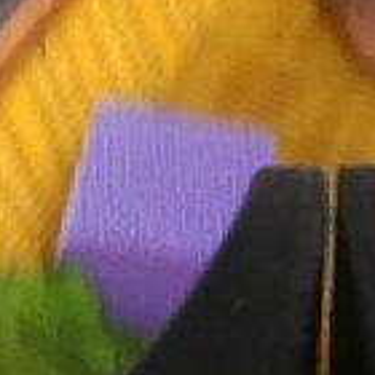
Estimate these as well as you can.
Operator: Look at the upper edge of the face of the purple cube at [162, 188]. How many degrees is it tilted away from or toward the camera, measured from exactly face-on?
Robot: away by 44 deg
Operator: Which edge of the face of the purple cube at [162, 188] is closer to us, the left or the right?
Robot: left
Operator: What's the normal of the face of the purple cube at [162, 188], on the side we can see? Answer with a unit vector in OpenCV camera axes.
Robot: x=0.22, y=-0.68, z=-0.70
